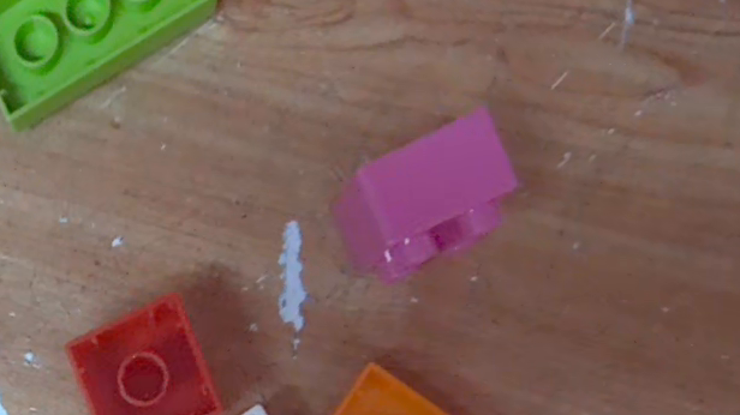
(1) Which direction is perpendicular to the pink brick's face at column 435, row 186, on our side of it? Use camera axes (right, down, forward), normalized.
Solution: [0.21, -0.29, -0.93]
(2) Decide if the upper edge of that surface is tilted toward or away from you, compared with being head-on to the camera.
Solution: away
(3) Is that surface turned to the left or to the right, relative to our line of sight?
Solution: right
